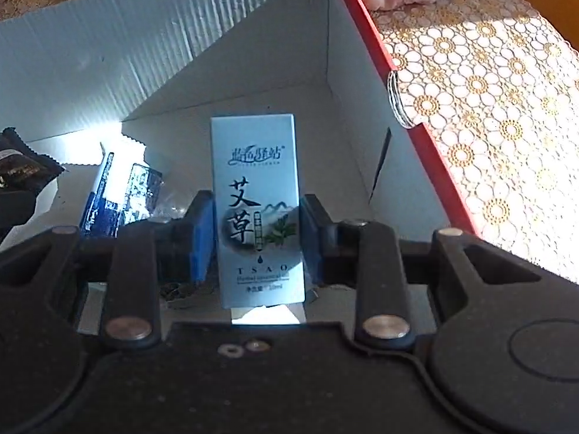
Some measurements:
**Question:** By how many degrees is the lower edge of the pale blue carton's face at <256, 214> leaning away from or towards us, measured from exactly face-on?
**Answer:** Away from us by 2 degrees

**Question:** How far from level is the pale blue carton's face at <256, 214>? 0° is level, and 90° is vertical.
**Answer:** 25 degrees

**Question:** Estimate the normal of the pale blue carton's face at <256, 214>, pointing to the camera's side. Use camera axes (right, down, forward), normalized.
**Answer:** (0.10, 0.04, -0.99)

